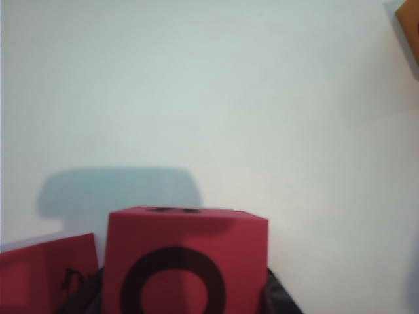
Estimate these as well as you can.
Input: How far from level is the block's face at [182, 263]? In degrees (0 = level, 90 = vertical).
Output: 10°
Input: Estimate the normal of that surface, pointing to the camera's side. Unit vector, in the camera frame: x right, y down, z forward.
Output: x=0.07, y=-0.02, z=-1.00
